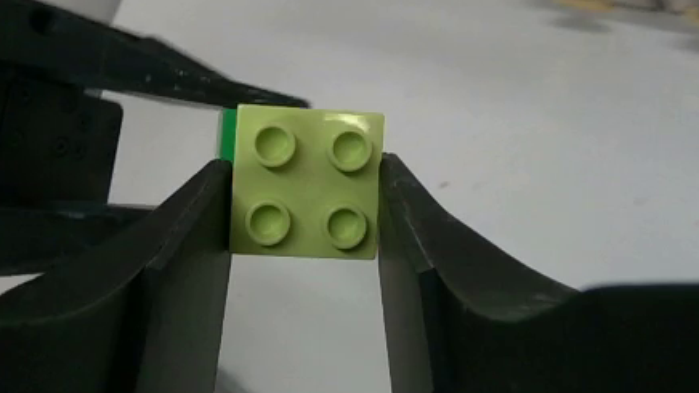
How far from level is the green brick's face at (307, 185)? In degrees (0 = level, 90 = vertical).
42 degrees.
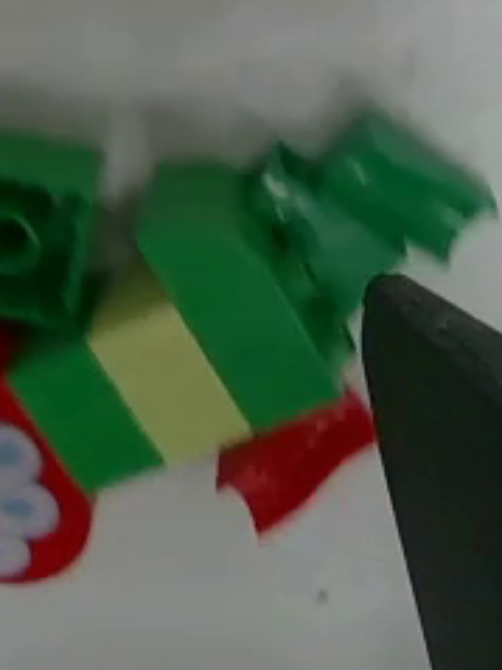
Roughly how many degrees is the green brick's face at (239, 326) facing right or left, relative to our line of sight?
3 degrees left.
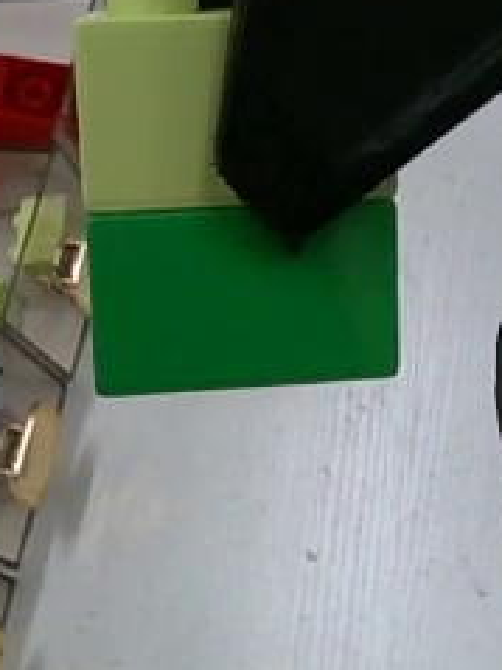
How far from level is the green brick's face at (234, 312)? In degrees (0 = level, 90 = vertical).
41 degrees.
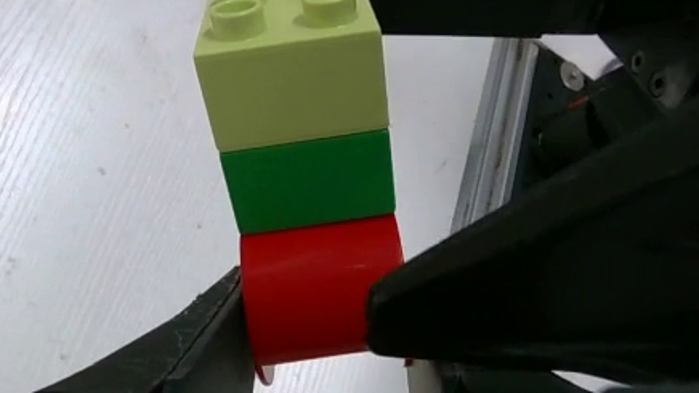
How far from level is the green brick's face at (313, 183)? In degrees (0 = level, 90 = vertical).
54 degrees.
